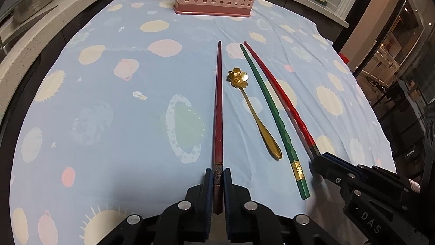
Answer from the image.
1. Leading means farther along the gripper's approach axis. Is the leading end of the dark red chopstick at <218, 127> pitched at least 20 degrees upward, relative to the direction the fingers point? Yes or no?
Yes
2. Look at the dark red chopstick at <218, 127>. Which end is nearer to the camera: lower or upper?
Lower
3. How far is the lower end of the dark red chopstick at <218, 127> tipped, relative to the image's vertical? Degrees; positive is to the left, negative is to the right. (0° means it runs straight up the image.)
1
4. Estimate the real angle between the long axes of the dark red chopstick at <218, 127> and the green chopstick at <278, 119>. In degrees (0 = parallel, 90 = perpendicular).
13 degrees
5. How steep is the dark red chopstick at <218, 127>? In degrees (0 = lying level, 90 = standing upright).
3 degrees
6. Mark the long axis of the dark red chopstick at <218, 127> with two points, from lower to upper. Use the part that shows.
<217, 214> and <219, 40>
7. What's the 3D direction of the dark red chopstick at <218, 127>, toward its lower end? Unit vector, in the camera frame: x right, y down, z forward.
[-0.01, 0.81, -0.58]
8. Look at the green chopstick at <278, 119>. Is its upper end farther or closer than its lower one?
Farther
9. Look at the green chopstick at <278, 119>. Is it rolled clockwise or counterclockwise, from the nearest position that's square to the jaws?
CCW
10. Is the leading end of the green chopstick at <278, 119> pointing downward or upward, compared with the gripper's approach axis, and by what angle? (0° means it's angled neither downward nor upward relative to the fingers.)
Up by 46 degrees
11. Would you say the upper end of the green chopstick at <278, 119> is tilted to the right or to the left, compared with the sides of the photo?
Left
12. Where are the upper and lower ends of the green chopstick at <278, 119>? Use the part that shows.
<240, 44> and <306, 199>
